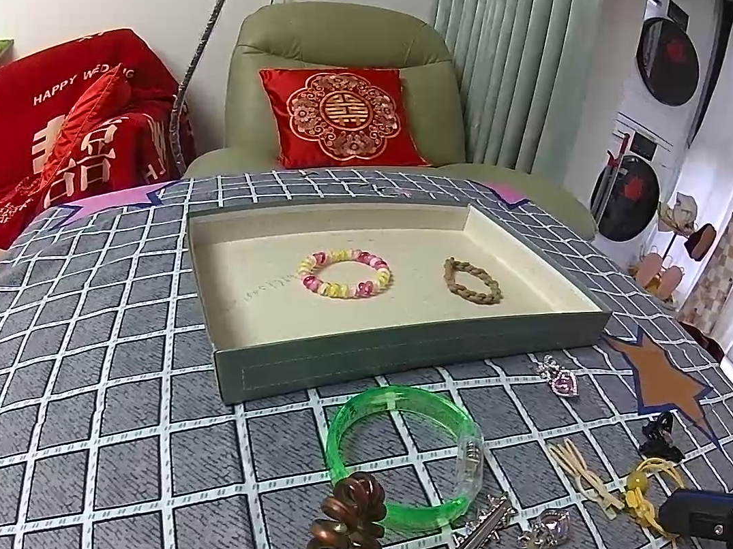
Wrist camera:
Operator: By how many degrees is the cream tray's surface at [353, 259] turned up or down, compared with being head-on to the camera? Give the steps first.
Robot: Normal (right, down, forward): [0.14, -0.88, -0.46]
Result: up by 64 degrees
